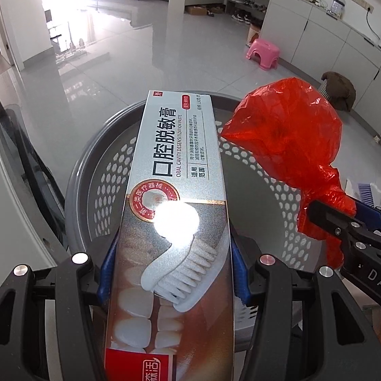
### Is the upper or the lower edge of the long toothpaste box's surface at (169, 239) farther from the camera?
upper

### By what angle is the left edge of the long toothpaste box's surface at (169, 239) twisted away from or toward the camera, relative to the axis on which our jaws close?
4° toward

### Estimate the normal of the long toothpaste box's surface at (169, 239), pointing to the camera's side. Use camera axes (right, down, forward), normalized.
(0.14, -0.53, -0.84)

